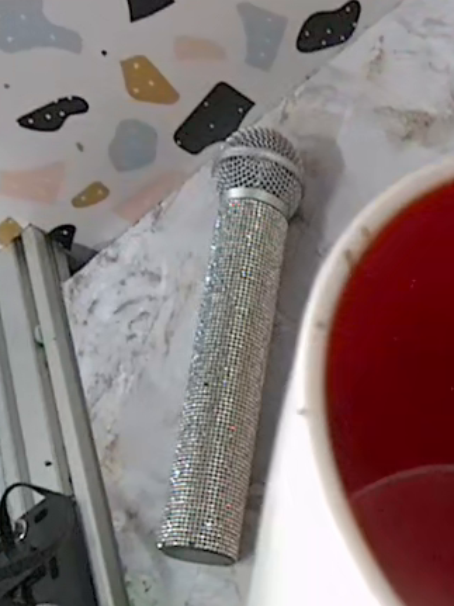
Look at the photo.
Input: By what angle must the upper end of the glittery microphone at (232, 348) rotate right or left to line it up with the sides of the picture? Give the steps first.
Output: Ends: upper (267, 128); lower (197, 561)
Result: turn it left by 9°
